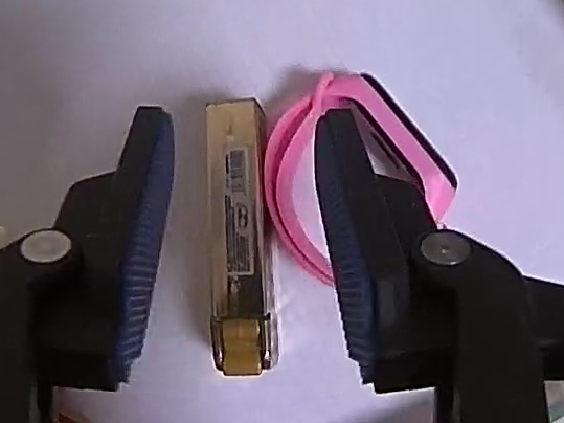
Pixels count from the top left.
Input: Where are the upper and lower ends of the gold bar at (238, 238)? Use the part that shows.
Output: (231, 100) and (246, 374)
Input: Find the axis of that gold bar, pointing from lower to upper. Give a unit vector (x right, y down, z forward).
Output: (-0.07, -0.99, 0.11)
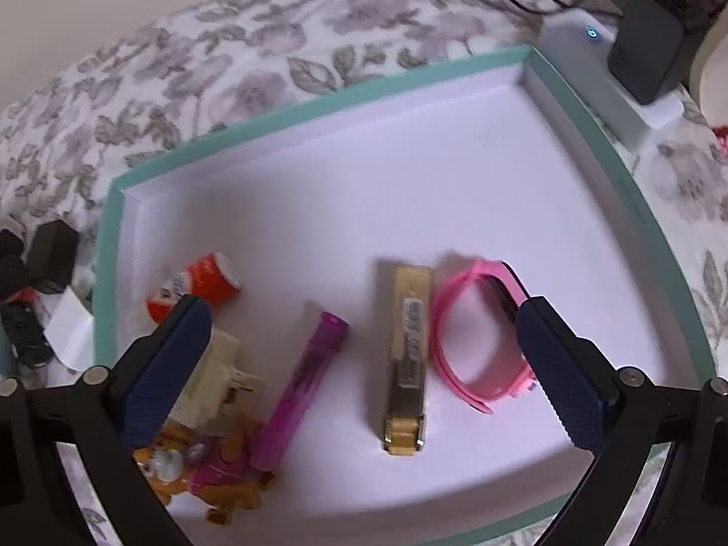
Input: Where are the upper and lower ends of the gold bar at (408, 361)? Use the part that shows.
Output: (412, 266) and (402, 455)
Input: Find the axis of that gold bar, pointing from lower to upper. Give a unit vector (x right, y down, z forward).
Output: (0.07, -0.96, 0.28)
